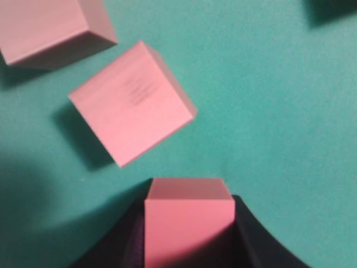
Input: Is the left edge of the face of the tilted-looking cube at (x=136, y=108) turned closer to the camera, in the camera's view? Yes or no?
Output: no
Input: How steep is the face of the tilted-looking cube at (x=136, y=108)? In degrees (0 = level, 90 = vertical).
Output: 1°
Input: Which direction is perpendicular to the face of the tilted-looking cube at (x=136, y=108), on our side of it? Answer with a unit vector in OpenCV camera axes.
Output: x=-0.12, y=0.17, z=-0.98
